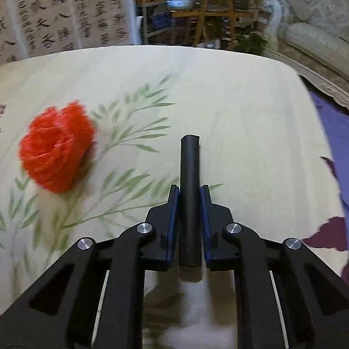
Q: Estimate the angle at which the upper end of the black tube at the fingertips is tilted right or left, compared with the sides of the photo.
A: Right by 1°
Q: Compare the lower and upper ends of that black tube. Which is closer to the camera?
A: Lower
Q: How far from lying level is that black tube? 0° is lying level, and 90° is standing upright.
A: 2°
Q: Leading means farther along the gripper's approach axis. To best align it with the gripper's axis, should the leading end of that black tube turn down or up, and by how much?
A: Turn it down by 38°
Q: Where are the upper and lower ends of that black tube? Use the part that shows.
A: 191,134 and 189,266
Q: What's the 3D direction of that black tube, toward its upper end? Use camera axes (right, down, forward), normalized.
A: (0.05, -0.88, 0.47)
